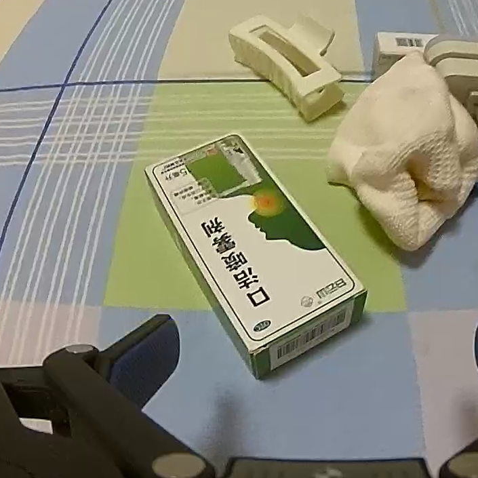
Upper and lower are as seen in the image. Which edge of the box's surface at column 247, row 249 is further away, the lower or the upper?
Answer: upper
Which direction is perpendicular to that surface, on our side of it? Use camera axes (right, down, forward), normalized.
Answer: x=-0.08, y=-0.57, z=-0.82
